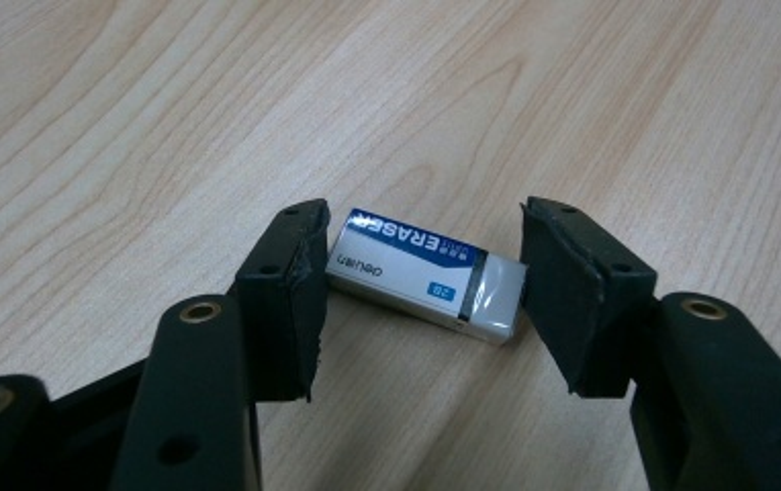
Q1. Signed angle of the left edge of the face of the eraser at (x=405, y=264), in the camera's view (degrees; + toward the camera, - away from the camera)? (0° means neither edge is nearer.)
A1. -3

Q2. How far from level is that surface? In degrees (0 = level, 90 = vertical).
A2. 7 degrees

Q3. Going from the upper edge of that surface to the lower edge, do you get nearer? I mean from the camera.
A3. Yes

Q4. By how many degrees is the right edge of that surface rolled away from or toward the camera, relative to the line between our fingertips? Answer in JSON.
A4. {"direction": "toward", "degrees": 4}

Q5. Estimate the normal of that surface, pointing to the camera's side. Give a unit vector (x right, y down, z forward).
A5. [-0.08, -0.29, -0.95]

